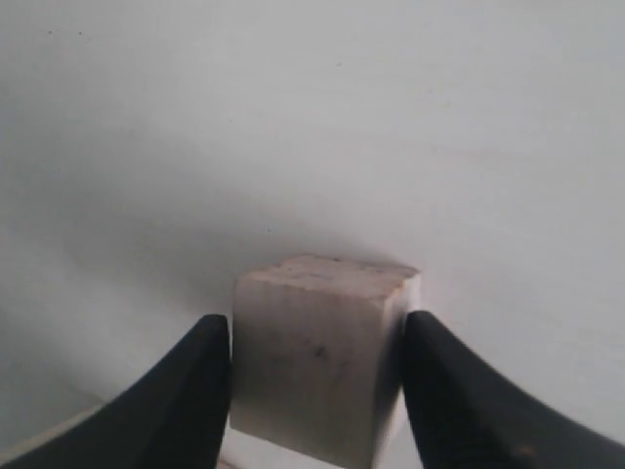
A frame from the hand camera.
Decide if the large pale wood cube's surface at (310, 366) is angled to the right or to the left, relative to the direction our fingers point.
To the left

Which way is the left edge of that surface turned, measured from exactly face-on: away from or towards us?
Away from us

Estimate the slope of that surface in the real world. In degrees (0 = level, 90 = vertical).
3 degrees

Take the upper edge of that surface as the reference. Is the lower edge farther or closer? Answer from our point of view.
Farther

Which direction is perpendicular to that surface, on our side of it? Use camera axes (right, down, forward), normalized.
x=-0.39, y=0.10, z=-0.91

